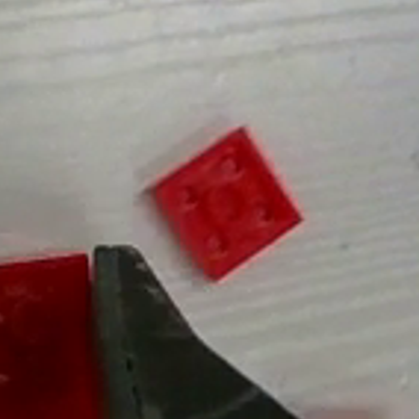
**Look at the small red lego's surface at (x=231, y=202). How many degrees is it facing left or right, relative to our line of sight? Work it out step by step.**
Normal (right, down, forward): (0.18, -0.02, -0.98)
Result: 11 degrees right

